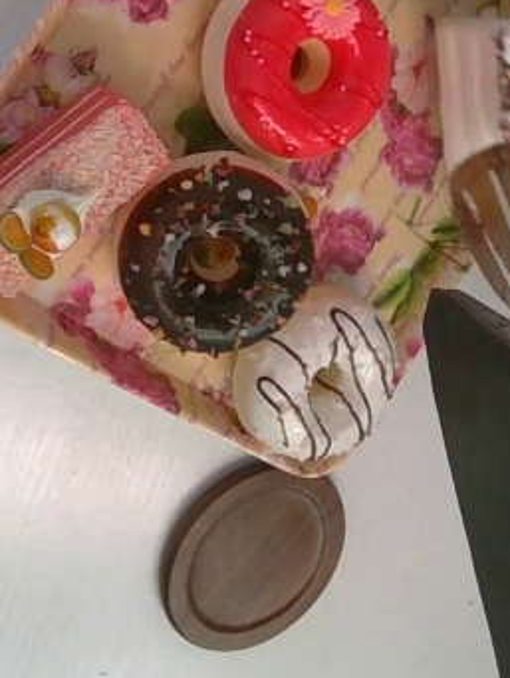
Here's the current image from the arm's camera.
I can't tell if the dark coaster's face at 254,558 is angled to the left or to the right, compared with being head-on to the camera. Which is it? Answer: right
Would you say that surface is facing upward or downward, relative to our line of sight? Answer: down
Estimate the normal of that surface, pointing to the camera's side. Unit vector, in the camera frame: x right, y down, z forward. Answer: x=0.51, y=0.36, z=-0.78
